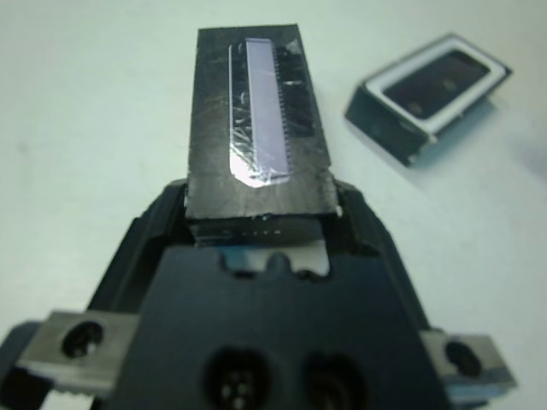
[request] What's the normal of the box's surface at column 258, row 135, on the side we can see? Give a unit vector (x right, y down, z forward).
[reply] [0.04, -0.41, -0.91]
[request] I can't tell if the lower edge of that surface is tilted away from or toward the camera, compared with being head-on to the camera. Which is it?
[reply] Toward the camera
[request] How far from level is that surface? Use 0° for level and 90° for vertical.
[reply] 6 deg
